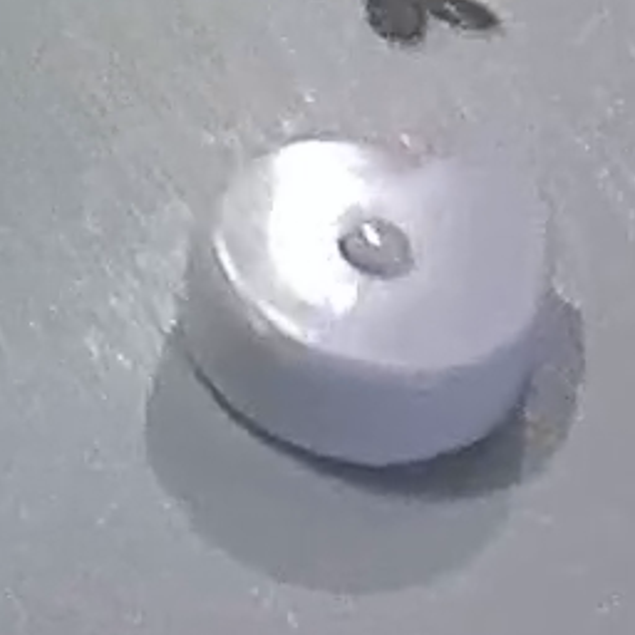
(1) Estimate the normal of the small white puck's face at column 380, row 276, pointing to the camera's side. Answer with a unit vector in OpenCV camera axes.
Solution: (0.22, -0.75, -0.63)
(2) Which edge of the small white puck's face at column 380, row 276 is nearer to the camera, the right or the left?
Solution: left
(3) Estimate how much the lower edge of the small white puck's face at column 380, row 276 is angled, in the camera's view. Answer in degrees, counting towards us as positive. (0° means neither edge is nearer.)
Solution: 52
